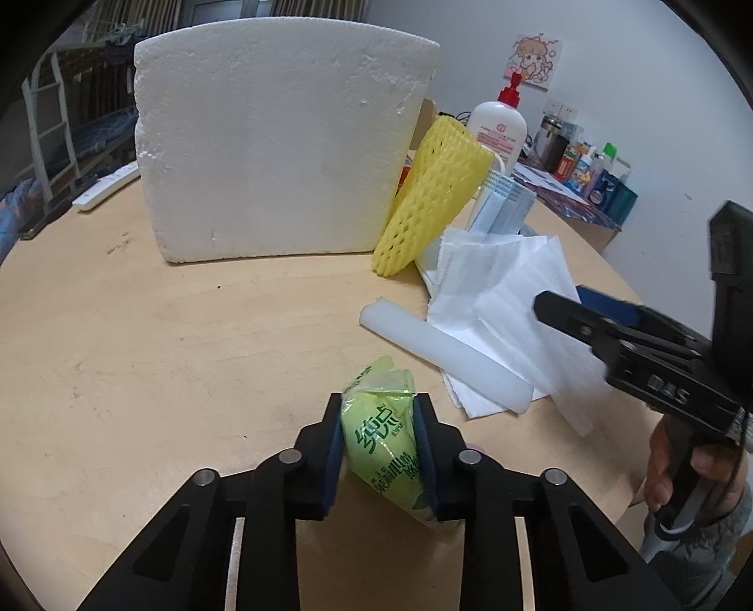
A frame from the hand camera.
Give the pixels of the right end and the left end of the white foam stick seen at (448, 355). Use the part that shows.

(530, 405) and (364, 305)

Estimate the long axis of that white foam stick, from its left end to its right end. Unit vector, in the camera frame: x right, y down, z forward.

[0.84, 0.48, -0.24]

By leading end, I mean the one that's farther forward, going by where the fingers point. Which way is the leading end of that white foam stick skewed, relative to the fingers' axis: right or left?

left

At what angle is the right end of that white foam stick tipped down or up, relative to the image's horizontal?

31° down

